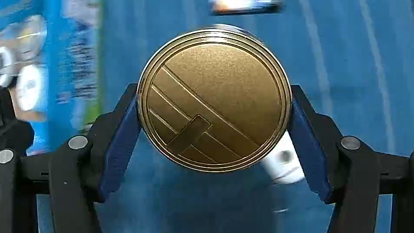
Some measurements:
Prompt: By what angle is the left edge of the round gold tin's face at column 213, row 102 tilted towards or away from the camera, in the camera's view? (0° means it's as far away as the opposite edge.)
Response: away from the camera by 4°

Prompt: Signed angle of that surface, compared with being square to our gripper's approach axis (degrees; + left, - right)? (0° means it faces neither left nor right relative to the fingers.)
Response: 5

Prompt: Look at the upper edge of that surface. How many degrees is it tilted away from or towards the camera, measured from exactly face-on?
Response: towards the camera by 10°

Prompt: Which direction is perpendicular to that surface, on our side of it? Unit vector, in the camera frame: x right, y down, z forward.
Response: (-0.10, 0.23, -0.97)

